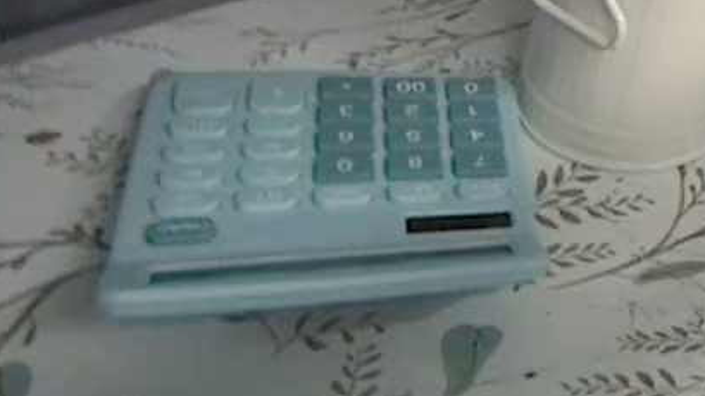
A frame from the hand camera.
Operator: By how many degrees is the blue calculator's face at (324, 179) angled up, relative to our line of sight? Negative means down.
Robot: 54
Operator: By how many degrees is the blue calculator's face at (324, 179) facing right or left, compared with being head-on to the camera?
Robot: 7° right
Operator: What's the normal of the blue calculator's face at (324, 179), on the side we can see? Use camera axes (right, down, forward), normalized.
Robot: (0.07, -0.80, -0.59)
